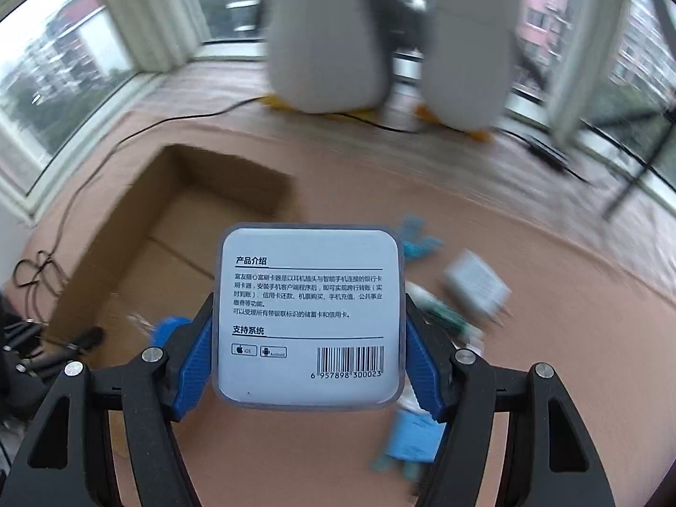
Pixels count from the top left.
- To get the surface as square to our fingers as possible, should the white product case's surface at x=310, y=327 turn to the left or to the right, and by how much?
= Turn it to the left by 2 degrees
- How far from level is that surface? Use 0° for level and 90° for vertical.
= 14 degrees
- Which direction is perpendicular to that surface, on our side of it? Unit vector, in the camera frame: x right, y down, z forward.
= x=0.13, y=-0.25, z=-0.96
